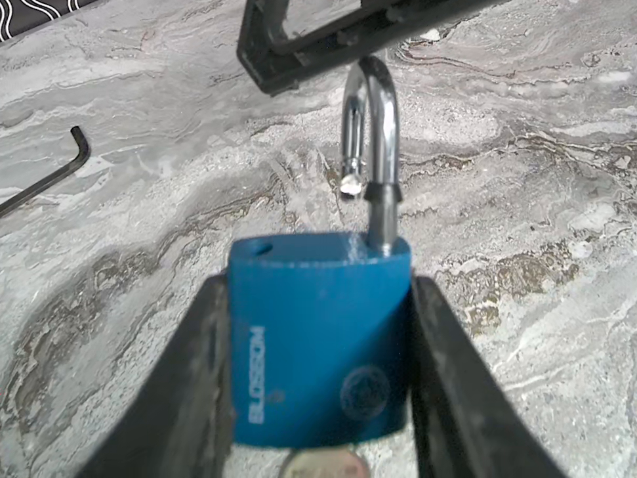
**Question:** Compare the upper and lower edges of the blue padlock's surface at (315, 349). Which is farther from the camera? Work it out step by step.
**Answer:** Normal (right, down, forward): [0.01, 0.26, -0.97]
Result: The lower edge

